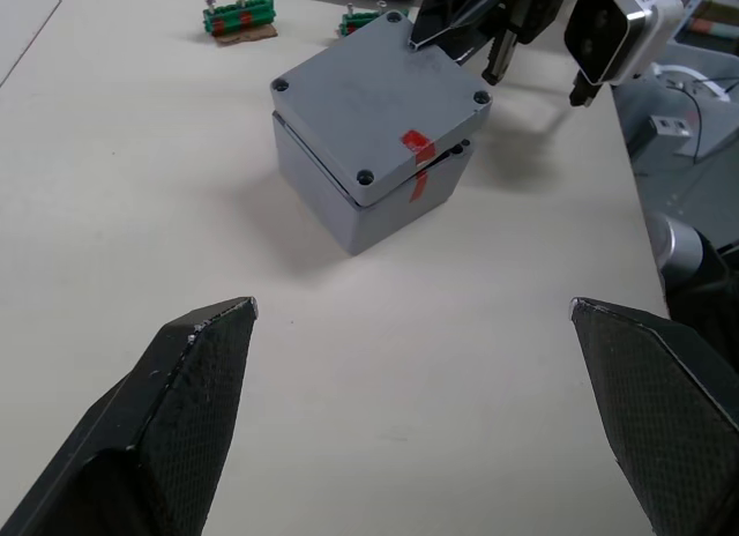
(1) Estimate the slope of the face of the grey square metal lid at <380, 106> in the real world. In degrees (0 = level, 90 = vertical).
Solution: 8°.
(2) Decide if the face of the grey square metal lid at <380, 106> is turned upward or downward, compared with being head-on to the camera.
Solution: Upward.
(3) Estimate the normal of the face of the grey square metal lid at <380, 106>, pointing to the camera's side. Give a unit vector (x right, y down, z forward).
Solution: x=0.04, y=-0.39, z=-0.92
